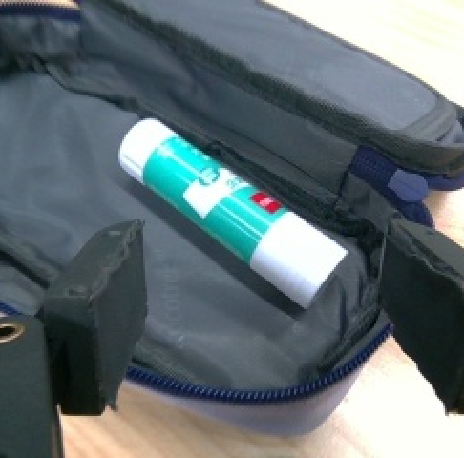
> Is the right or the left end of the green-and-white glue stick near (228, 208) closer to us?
the right end
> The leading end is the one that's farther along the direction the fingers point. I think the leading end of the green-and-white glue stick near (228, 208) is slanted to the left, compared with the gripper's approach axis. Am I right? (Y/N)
Y
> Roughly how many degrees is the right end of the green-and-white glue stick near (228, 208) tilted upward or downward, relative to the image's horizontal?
36 deg downward
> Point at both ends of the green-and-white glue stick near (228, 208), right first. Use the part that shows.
(328, 280) and (126, 134)
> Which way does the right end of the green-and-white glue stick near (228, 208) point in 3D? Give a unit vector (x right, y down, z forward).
(0.76, 0.57, -0.32)
